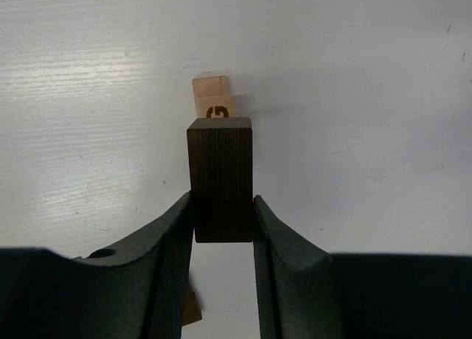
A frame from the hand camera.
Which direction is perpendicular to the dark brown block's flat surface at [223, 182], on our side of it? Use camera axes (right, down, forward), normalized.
(-0.02, 0.31, -0.95)
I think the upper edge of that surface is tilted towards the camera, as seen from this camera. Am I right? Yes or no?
Yes.
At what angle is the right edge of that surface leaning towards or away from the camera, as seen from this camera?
Towards the camera by 4 deg.
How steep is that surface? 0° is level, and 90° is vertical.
11 deg.
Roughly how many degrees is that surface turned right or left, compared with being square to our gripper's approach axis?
Left by 1 deg.
